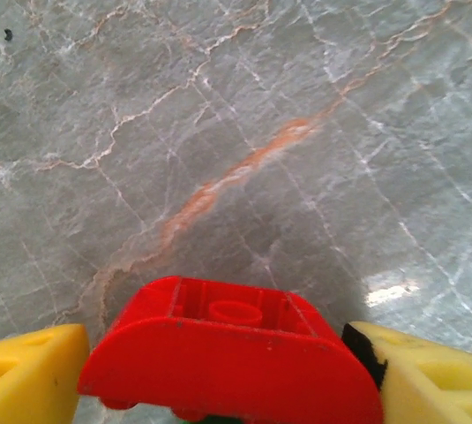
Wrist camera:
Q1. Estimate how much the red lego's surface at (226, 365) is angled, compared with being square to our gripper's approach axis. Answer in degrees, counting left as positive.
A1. 0

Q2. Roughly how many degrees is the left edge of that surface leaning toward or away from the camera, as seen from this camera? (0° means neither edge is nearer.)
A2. toward by 2°

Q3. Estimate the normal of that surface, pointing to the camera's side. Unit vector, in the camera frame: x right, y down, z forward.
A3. x=0.06, y=0.04, z=-1.00

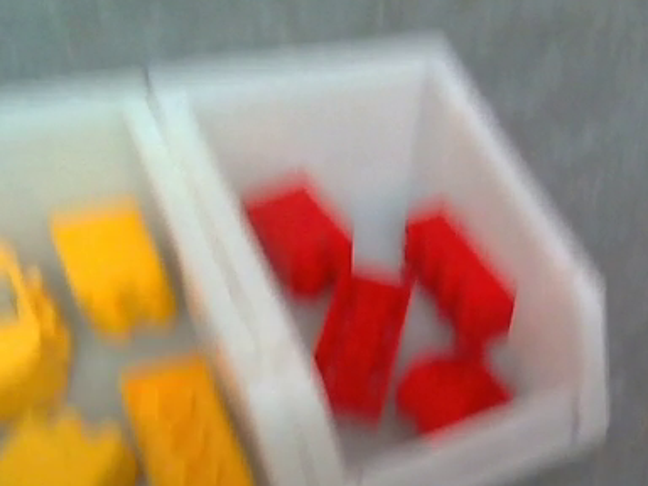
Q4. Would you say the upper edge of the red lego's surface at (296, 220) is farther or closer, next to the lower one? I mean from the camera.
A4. farther

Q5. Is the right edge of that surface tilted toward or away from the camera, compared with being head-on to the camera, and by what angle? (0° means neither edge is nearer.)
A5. 0°

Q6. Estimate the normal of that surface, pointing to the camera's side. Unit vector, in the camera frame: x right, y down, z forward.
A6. x=0.03, y=-0.62, z=-0.78

